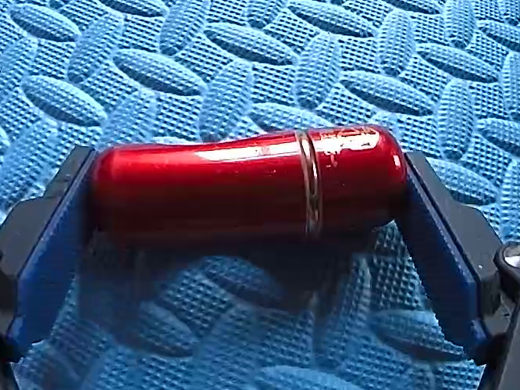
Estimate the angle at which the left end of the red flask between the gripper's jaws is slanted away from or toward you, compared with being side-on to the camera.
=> toward by 3 degrees
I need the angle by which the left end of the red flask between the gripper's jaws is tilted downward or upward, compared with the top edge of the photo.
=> down by 5 degrees
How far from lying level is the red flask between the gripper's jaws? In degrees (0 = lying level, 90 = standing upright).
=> 2 degrees
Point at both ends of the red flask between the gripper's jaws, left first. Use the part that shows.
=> column 93, row 198 and column 405, row 171
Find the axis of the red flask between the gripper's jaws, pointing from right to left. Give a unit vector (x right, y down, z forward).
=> x=-0.99, y=0.09, z=-0.07
